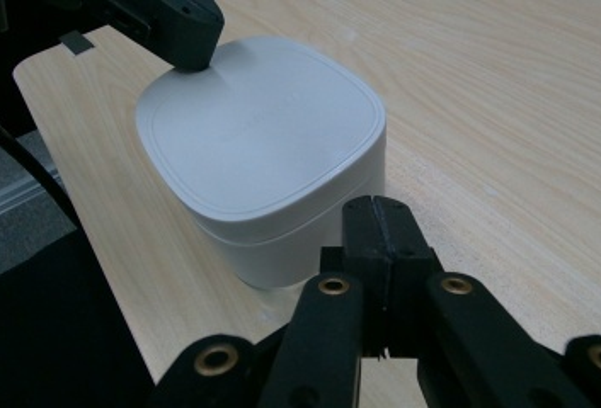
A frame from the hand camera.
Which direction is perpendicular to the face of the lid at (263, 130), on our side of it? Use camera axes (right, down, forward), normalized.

(-0.18, -0.56, -0.81)

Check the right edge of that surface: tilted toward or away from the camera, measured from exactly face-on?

Toward.

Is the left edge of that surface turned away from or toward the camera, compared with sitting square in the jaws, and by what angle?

Away by 6°.

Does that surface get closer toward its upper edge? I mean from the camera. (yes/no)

No.

